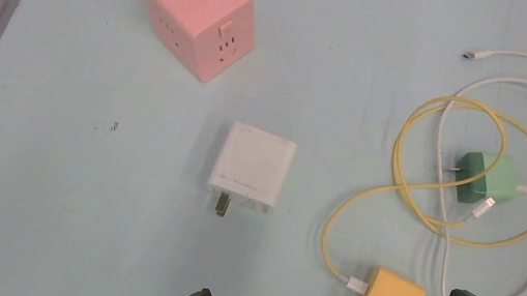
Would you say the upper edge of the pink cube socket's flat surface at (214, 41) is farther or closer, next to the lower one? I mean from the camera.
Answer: closer
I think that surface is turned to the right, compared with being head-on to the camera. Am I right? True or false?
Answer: true
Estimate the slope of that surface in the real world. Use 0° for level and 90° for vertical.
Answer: 90°
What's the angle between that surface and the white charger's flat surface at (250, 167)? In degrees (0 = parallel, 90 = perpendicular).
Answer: 90°
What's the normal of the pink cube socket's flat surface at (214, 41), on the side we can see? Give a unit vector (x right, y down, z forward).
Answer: x=0.64, y=0.70, z=-0.31
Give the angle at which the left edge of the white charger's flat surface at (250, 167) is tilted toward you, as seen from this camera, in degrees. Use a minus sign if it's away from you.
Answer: 0
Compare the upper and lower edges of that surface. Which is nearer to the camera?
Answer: lower
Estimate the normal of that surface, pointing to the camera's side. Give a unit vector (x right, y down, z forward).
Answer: x=0.03, y=-0.43, z=-0.90
